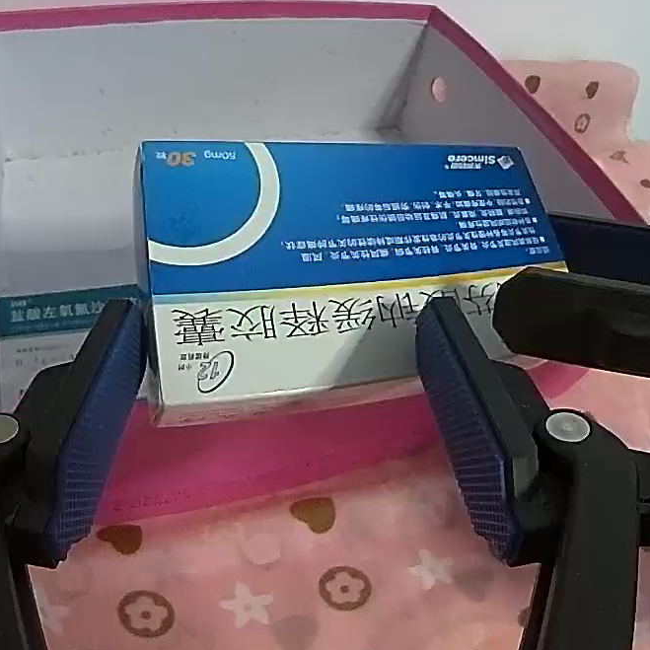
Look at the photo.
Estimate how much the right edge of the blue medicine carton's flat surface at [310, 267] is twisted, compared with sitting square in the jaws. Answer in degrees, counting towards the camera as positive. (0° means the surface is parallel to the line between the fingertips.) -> -13
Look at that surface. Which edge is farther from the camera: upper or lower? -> The upper edge.
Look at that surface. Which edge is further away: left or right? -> The right edge.
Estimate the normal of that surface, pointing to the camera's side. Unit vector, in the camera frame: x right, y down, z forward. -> [0.30, -0.34, -0.89]
